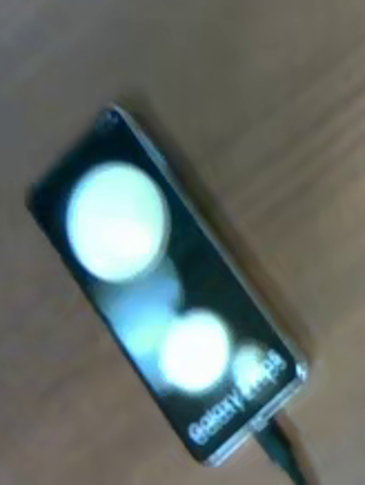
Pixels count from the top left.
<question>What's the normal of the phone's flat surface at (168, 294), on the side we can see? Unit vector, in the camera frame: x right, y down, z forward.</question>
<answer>(-0.68, 0.08, -0.73)</answer>
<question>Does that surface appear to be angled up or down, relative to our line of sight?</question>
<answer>down</answer>
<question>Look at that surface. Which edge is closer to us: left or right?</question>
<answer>right</answer>
